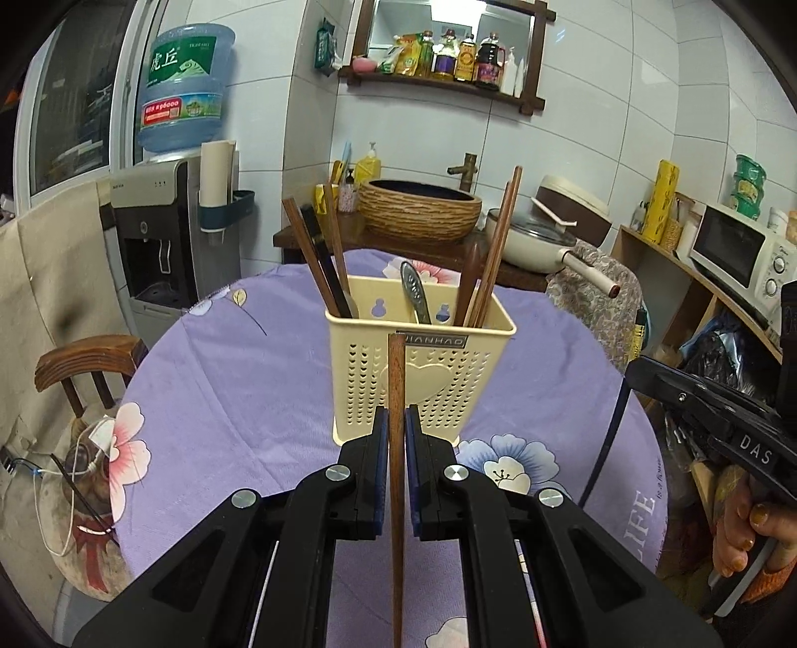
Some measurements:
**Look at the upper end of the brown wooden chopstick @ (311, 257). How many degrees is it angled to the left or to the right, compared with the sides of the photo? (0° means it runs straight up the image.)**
22 degrees left.

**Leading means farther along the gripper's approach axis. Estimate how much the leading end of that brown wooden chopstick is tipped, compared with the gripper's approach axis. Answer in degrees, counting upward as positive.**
-65

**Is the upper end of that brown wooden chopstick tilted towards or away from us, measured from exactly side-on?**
Towards.

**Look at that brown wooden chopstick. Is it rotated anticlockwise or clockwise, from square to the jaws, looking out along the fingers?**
Anticlockwise.

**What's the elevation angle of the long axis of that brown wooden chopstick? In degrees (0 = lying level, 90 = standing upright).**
69 degrees.

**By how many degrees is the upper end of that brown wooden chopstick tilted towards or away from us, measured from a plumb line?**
1 degree away.

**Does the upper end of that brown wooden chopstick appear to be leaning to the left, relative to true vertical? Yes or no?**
Yes.

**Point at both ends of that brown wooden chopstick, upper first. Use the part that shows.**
(287, 197) and (336, 318)

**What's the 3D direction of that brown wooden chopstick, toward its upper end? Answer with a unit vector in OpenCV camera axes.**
(-0.22, -0.76, -0.61)

